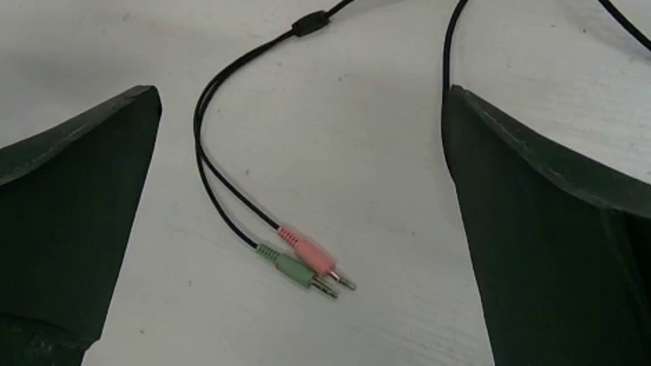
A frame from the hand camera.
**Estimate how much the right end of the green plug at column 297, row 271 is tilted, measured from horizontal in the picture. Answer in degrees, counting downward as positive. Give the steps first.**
Ends: right column 337, row 297; left column 258, row 245
Result: 33

